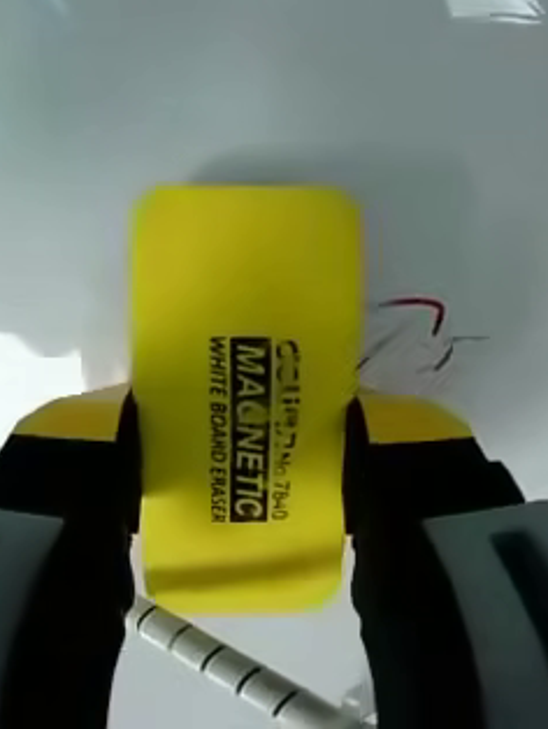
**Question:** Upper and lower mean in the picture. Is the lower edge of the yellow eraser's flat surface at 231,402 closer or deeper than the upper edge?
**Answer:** deeper

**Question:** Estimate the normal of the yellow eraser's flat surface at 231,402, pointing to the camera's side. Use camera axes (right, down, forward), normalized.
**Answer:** (0.10, 0.21, -0.97)

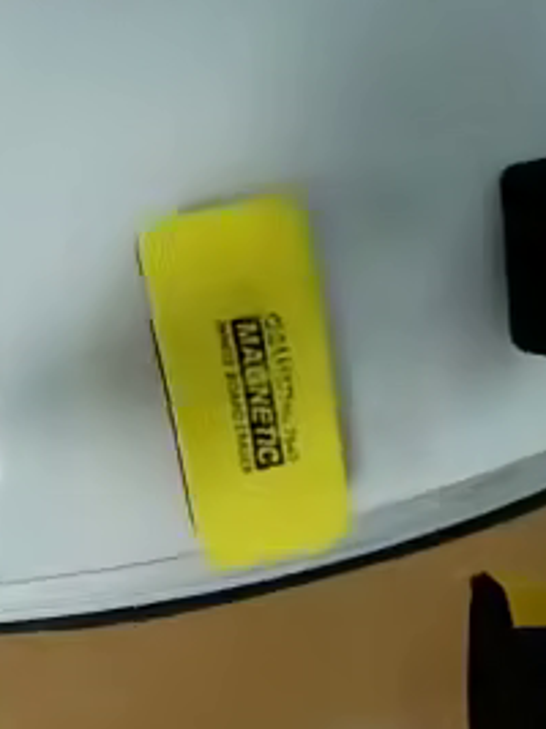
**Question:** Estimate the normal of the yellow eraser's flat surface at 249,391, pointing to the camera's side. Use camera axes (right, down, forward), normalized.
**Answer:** (0.21, 0.15, -0.97)

